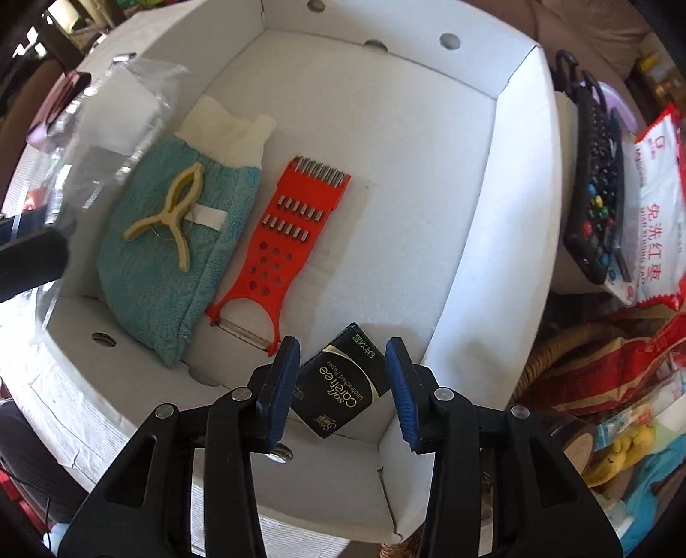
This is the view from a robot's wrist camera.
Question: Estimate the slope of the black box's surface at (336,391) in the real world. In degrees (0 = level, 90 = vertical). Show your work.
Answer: Normal (right, down, forward): x=0.01, y=-0.02, z=-1.00
Up: x=0.02, y=-0.07, z=-1.00
Result: 3 degrees.

